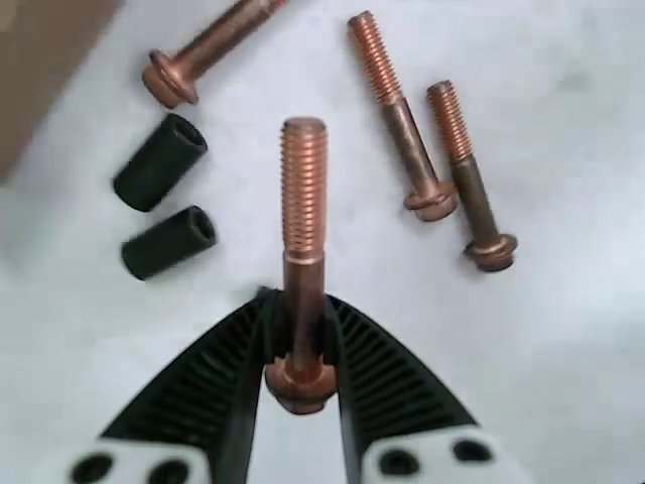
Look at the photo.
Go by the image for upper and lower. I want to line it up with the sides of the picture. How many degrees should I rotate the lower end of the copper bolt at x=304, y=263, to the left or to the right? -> Turn it right by 1 deg
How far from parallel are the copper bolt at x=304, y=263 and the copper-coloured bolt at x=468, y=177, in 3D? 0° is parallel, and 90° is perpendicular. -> 24 deg
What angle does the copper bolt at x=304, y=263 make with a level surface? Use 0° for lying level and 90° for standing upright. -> 1 deg
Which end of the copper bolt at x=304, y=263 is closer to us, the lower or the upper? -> Upper
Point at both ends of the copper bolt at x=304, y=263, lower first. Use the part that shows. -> x=301, y=413 and x=306, y=118
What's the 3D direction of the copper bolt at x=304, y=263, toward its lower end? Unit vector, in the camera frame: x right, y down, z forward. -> (-0.03, 0.92, 0.38)
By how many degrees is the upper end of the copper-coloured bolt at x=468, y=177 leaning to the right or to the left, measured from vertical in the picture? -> Left by 17 deg
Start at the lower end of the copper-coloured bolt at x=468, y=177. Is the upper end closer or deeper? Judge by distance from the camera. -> Closer
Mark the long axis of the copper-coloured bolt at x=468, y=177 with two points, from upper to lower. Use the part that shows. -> x=438, y=82 and x=497, y=271
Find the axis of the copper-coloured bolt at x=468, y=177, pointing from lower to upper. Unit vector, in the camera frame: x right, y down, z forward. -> (-0.38, -0.88, -0.29)
